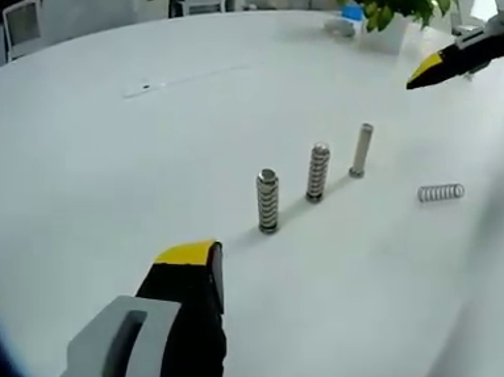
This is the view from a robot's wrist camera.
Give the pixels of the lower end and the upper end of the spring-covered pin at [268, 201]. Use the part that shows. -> [269, 233] and [268, 168]
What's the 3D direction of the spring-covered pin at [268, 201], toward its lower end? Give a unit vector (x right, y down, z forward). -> [0.03, 0.73, 0.68]
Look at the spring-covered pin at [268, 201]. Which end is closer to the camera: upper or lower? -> upper
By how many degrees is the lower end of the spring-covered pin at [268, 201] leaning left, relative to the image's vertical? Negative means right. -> -1
